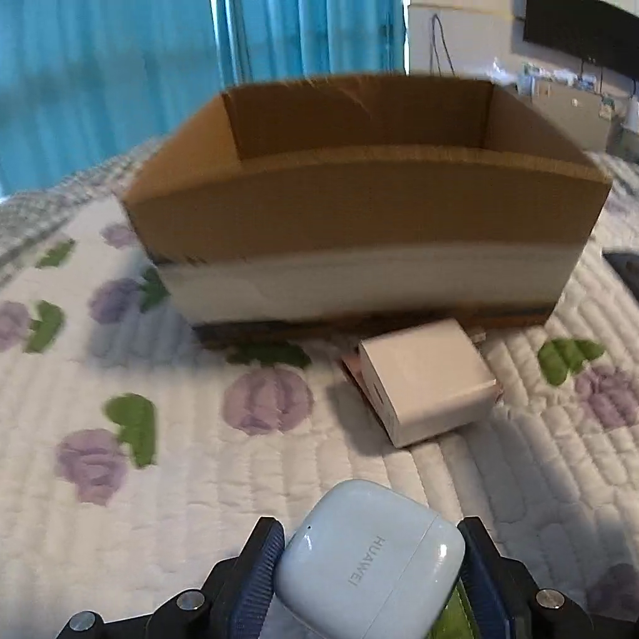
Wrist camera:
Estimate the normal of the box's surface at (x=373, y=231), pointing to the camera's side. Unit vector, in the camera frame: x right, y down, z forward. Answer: (0.03, 0.73, -0.69)
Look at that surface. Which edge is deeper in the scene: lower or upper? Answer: Lower
